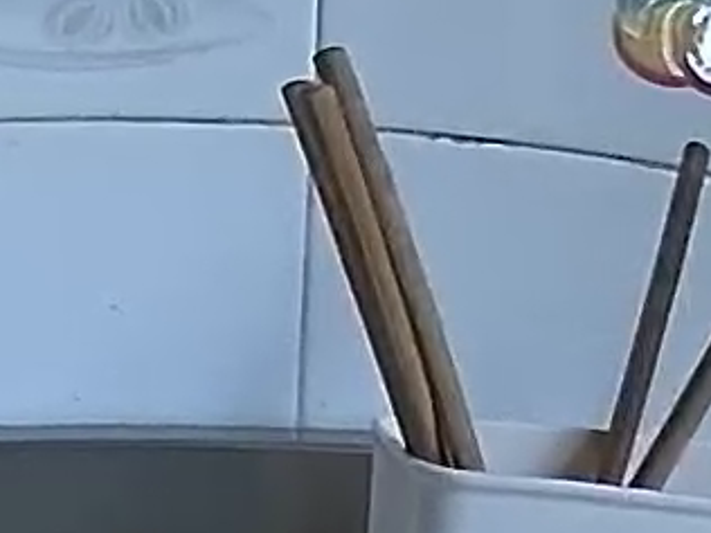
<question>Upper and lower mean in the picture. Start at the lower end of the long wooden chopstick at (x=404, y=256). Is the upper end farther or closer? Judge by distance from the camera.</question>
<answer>Closer.</answer>
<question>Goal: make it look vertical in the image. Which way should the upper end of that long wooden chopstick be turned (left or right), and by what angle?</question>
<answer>Turn it right by 18 degrees.</answer>
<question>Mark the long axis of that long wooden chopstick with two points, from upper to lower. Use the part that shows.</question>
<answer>(x=332, y=45) and (x=469, y=472)</answer>
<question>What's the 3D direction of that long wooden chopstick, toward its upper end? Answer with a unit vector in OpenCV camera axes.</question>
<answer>x=-0.28, y=-0.93, z=-0.23</answer>
